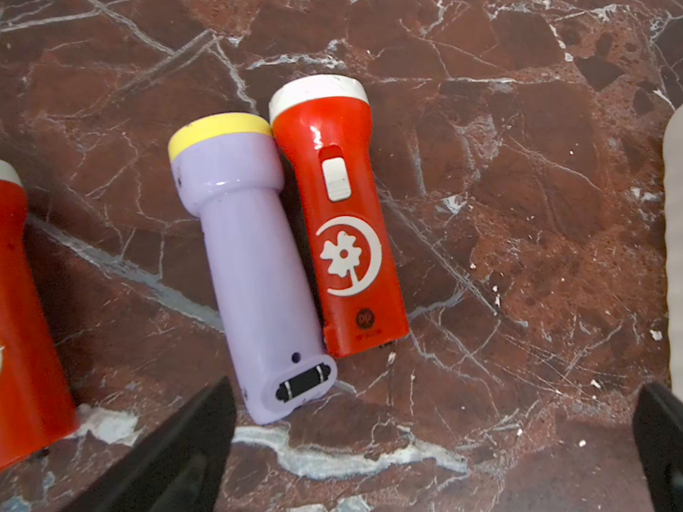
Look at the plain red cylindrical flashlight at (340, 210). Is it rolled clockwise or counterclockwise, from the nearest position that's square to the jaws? CCW.
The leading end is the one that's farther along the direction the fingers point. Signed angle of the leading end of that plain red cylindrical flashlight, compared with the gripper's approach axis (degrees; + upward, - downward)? 53
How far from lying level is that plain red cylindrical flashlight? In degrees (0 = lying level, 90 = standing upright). 7 degrees.
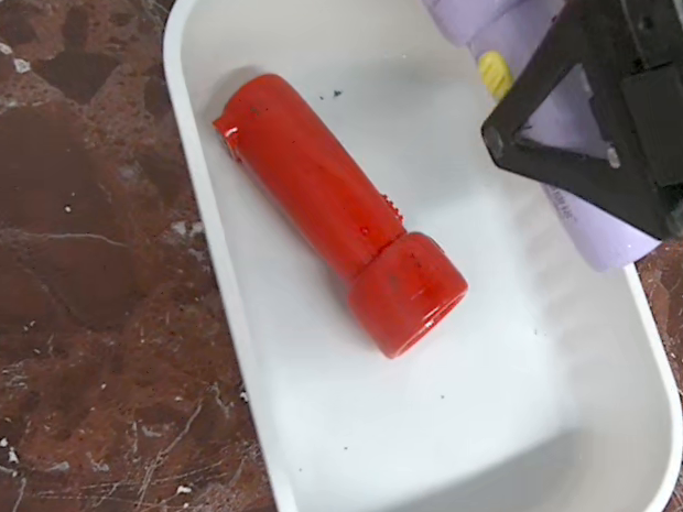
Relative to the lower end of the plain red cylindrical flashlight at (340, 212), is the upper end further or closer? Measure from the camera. Further.
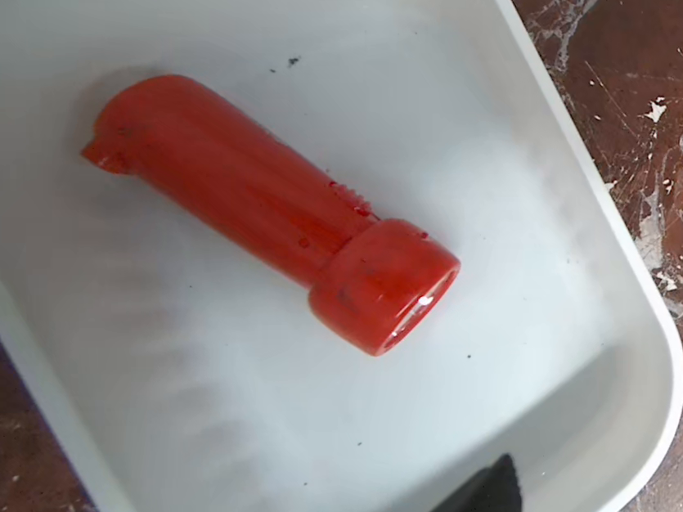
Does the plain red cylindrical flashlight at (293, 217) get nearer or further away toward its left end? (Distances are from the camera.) Further away.
